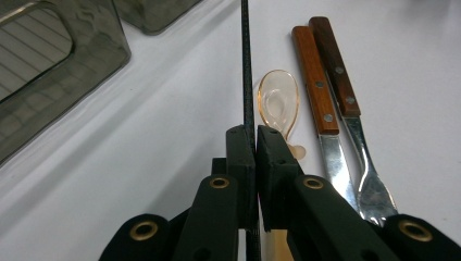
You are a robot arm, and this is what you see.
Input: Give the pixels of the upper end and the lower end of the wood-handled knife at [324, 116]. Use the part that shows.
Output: [300, 25] and [348, 211]
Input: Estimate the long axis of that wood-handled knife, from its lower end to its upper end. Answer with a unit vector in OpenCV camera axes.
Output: x=-0.07, y=-0.91, z=0.41
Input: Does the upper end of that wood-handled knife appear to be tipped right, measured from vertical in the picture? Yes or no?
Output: No.
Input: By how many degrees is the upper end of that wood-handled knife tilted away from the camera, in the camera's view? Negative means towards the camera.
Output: 27
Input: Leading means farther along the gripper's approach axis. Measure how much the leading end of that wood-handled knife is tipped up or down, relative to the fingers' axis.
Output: 48 deg up.
